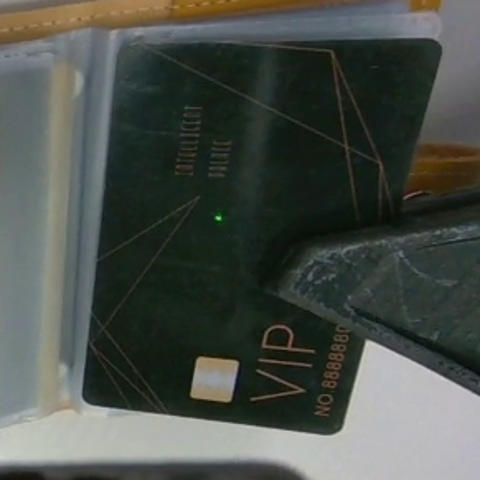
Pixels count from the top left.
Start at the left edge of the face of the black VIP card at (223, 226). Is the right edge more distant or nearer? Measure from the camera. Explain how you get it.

Normal (right, down, forward): (0.23, 0.30, -0.92)
Result: More distant.

